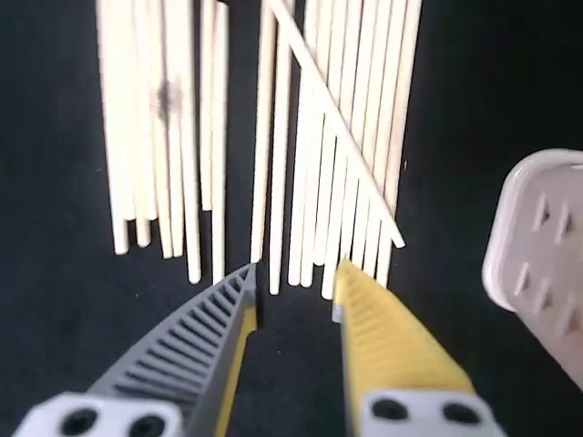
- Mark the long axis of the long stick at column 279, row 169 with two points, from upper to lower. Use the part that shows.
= column 285, row 35 and column 274, row 294
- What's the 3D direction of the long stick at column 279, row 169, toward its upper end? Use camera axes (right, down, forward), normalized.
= [0.05, -0.97, -0.22]
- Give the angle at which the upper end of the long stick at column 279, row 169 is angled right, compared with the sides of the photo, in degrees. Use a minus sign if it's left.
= 3
